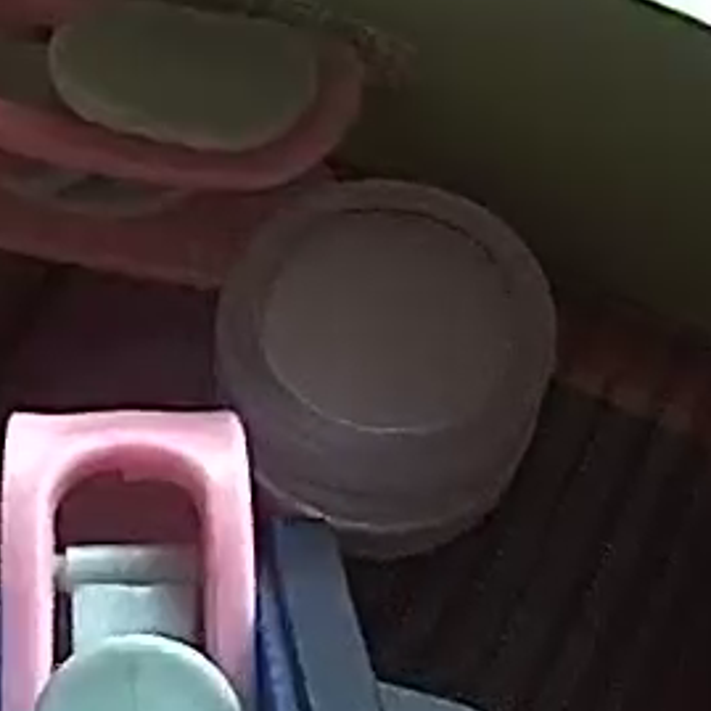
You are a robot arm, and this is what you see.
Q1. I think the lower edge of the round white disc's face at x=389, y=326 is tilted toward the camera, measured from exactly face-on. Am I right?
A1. Yes

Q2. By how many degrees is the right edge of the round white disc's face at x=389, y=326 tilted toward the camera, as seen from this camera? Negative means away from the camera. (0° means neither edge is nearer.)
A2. -9

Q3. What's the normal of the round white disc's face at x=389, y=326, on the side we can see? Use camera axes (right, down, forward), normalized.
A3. (0.12, -0.45, -0.88)

